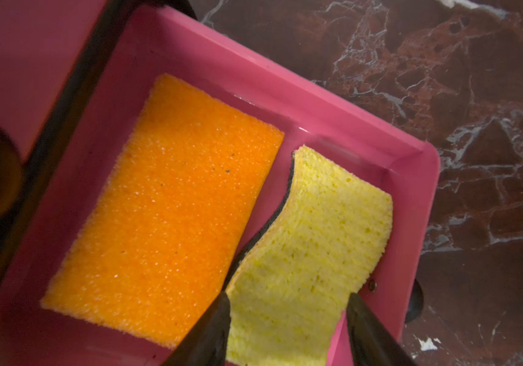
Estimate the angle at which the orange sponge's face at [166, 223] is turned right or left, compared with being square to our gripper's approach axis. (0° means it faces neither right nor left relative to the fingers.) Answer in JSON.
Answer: {"direction": "right", "degrees": 15}
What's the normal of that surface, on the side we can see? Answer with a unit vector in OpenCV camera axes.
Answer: [0.10, -0.09, -0.99]
